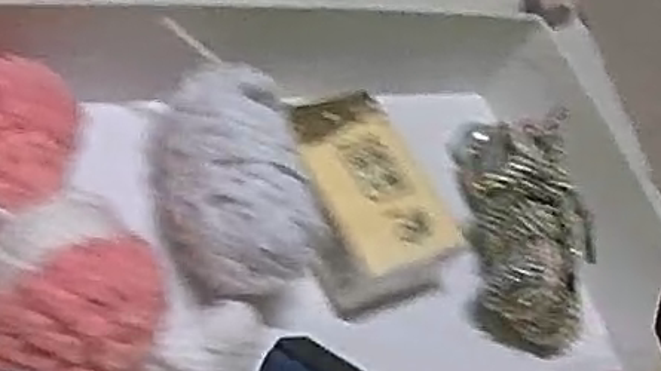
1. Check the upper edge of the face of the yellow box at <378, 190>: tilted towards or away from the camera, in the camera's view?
Away
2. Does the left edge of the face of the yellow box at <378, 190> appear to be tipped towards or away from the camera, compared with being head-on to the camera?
Towards
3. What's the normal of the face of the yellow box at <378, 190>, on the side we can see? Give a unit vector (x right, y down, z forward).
x=0.49, y=-0.54, z=-0.68
